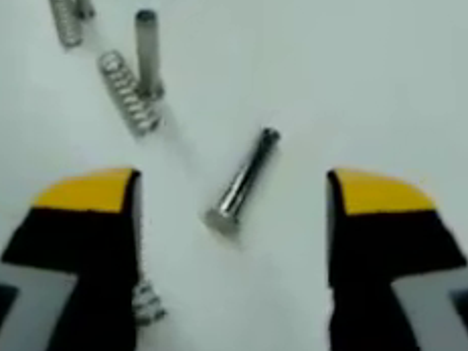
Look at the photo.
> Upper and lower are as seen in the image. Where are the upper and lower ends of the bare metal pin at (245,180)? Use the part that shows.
(272,129) and (216,231)
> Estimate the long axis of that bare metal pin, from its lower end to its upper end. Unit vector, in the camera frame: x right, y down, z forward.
[0.42, -0.76, 0.50]
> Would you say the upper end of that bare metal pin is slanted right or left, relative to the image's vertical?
Right
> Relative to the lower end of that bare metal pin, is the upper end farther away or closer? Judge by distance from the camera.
Farther away
